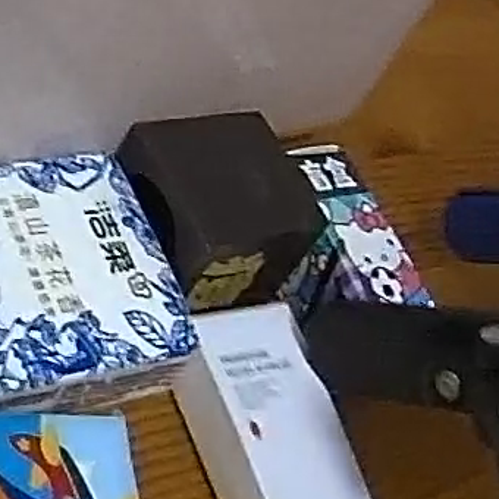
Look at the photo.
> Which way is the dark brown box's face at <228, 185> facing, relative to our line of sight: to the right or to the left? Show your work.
Normal (right, down, forward): x=0.49, y=-0.56, z=-0.66
Result: Right.
